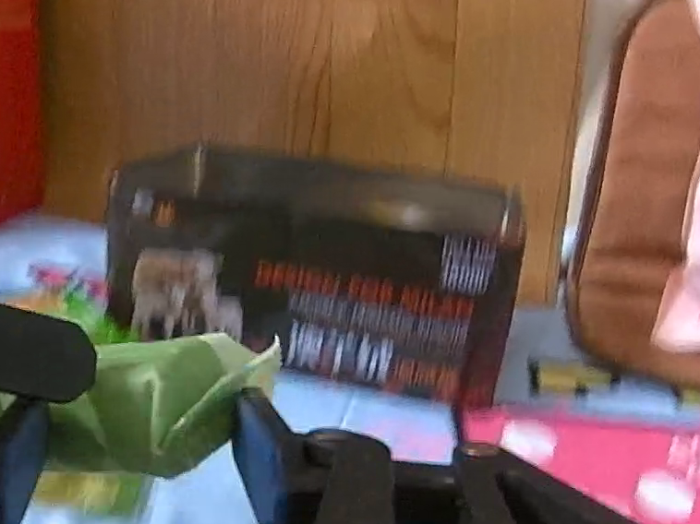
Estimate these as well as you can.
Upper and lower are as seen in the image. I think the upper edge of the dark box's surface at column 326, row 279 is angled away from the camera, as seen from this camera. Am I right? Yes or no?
No
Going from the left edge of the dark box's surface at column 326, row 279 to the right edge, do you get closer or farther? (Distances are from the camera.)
Closer
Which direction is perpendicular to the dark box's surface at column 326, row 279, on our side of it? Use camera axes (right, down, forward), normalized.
[-0.19, 0.26, -0.95]
